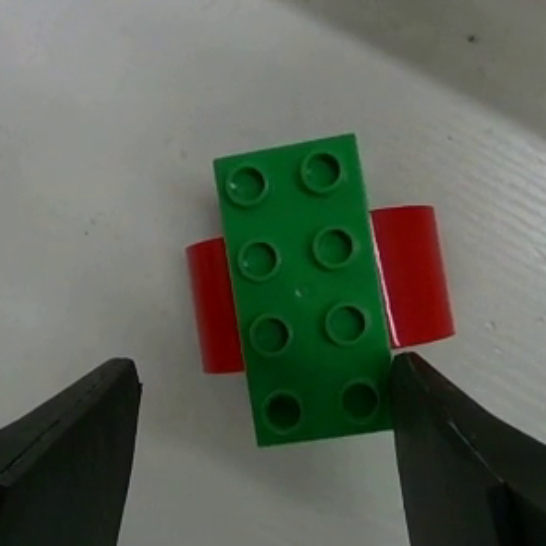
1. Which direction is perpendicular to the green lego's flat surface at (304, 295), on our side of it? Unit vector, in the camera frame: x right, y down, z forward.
[-0.14, -0.03, -0.99]
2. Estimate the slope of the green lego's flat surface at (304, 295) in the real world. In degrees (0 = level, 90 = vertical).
1 degree
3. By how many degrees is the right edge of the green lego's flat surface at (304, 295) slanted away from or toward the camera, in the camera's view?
6 degrees toward
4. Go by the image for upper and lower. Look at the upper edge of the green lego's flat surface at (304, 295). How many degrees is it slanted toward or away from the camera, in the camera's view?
0 degrees
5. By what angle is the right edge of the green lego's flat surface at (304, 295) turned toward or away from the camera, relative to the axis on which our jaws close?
7 degrees toward
